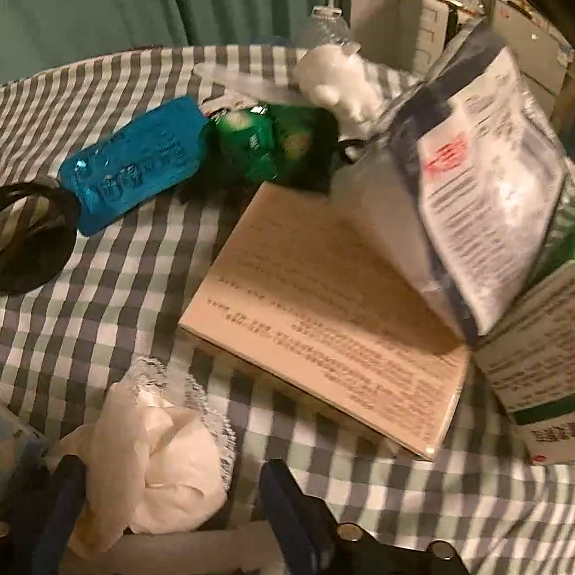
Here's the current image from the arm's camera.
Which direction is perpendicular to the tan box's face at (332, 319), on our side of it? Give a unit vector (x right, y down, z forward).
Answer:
x=0.04, y=-0.41, z=-0.91
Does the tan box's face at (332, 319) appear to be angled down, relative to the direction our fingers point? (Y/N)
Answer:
N
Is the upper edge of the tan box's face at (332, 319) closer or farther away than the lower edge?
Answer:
Farther away
